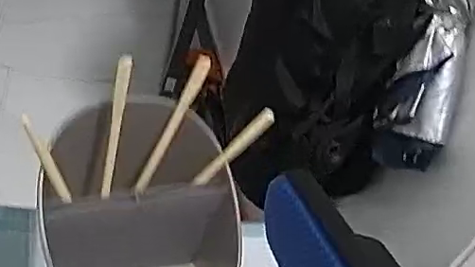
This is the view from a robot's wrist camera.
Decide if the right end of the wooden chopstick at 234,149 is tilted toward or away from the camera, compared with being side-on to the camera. Toward the camera.
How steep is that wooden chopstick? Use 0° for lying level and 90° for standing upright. 62 deg.
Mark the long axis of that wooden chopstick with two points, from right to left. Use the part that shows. 273,112 and 195,184
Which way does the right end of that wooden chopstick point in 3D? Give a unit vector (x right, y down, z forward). [0.69, -0.66, -0.29]
